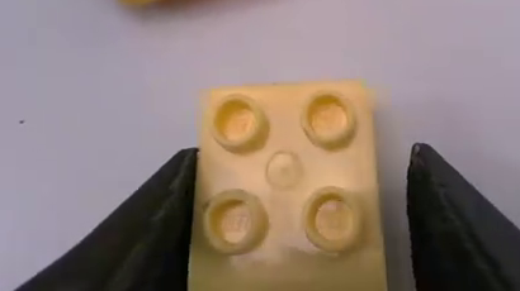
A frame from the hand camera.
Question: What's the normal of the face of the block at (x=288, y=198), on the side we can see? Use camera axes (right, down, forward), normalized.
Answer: x=-0.11, y=-0.18, z=-0.98

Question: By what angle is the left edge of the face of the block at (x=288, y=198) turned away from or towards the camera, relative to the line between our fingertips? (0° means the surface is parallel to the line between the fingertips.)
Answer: 1 degree away

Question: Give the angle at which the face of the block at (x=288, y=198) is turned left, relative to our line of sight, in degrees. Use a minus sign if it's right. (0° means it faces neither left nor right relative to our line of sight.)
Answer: 3

